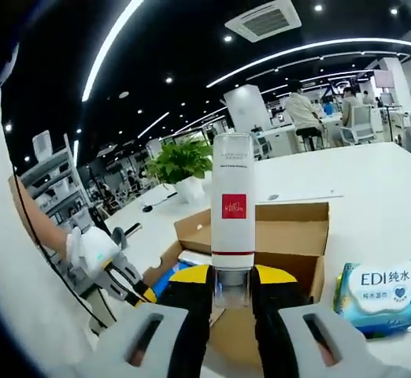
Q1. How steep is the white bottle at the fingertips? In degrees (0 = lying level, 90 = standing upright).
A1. 55°

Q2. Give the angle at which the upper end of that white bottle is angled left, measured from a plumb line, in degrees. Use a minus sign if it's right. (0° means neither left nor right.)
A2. -26

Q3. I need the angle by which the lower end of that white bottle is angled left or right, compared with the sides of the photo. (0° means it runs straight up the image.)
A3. left by 2°

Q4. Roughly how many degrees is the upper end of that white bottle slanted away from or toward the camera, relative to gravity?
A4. away by 26°

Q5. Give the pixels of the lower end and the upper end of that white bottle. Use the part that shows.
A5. (229, 307) and (234, 133)

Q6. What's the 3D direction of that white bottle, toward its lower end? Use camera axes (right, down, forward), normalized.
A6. x=-0.05, y=0.99, z=-0.14

